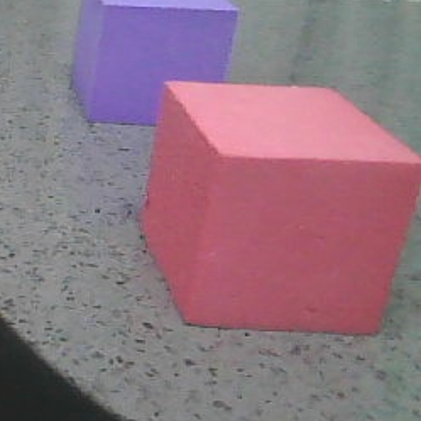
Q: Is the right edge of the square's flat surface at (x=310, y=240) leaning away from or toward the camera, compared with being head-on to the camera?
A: Away
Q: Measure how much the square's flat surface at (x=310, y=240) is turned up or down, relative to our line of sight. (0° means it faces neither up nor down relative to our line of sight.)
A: Down by 32°
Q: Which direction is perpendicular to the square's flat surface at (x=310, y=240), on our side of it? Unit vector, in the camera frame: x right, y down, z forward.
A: [0.28, 0.48, -0.83]
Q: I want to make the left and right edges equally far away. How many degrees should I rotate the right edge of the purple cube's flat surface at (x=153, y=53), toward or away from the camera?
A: Turn it toward the camera by 12°
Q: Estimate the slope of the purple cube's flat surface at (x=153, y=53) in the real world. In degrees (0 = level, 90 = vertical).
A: 89°
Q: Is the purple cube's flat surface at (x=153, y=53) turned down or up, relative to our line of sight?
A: Down
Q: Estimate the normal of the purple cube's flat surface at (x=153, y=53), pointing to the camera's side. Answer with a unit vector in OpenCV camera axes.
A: [0.24, 0.48, -0.84]
